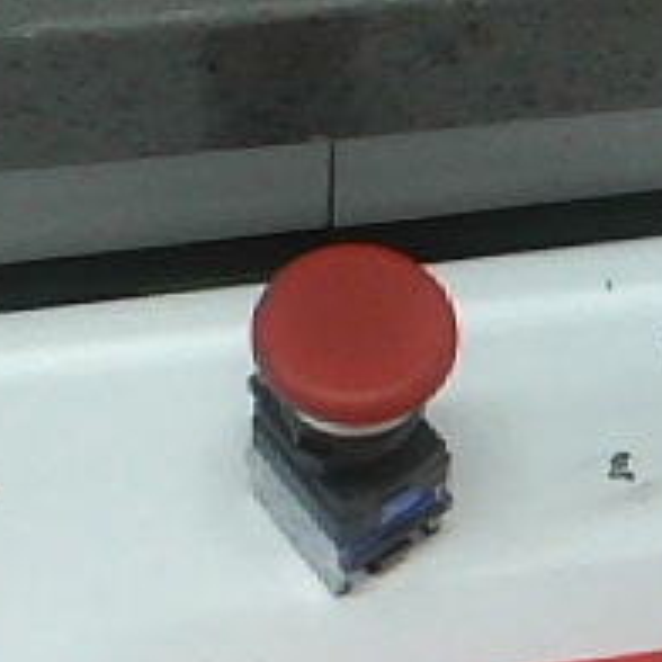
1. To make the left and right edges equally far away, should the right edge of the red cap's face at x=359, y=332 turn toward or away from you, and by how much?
0°
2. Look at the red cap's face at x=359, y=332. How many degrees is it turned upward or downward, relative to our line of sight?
Upward by 34°
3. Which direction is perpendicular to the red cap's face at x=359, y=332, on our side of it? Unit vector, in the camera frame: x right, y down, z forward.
[-0.01, -0.56, -0.83]
